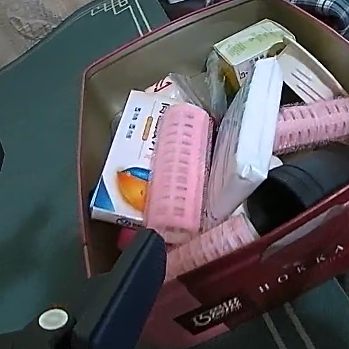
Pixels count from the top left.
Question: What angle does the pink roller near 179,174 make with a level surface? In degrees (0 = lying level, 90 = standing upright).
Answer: 9 degrees

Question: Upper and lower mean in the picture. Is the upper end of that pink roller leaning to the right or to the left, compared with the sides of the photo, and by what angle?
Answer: 6 degrees right

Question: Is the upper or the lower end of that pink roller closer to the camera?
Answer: lower

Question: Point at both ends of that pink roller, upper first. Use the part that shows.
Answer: 187,103 and 172,244

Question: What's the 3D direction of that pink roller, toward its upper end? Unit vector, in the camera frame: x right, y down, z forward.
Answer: x=0.11, y=-0.85, z=0.52

